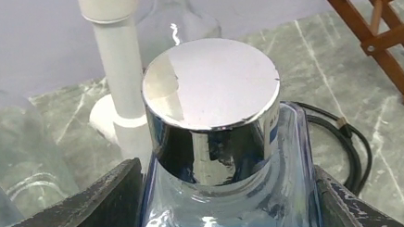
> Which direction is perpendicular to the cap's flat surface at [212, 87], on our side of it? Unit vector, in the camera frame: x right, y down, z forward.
[-0.07, -0.63, -0.78]
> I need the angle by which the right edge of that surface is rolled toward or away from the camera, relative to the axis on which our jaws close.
0°
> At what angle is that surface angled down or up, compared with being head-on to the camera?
42° up
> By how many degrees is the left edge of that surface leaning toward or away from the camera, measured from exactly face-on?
4° away from the camera
